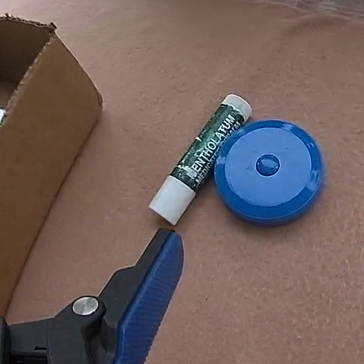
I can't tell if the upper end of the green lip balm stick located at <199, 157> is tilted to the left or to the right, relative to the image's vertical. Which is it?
right
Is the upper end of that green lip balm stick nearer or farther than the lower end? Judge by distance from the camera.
farther
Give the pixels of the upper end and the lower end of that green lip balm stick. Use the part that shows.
<240, 96> and <160, 219>
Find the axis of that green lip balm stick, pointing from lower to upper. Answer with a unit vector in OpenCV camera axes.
x=0.54, y=-0.83, z=0.16
